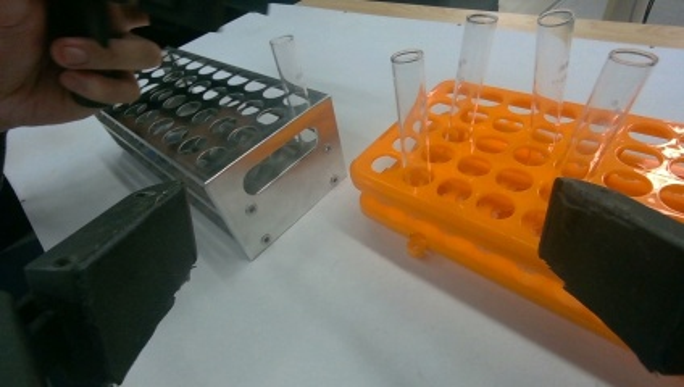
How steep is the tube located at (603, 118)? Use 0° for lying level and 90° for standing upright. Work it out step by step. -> Ends: upper (634, 49); lower (576, 179)
Axis, lower to upper (right, down, forward): x=-0.28, y=-0.55, z=-0.79
Up: x=-0.18, y=-0.70, z=-0.69
Result: 78 degrees.
